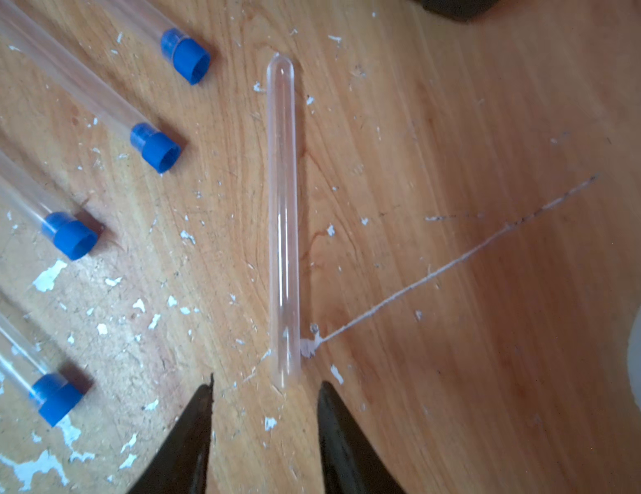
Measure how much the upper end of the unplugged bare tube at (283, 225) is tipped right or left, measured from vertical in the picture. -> left by 1°
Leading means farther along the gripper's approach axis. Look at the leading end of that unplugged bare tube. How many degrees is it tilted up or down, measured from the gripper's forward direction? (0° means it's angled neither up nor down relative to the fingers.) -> up by 65°
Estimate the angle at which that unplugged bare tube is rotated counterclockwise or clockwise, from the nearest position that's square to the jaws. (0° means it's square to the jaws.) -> counterclockwise by 1°
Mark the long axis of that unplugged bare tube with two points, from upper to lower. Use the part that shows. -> (282, 53) and (285, 388)
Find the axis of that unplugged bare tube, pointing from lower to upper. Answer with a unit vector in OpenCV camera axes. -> (-0.01, -1.00, -0.05)
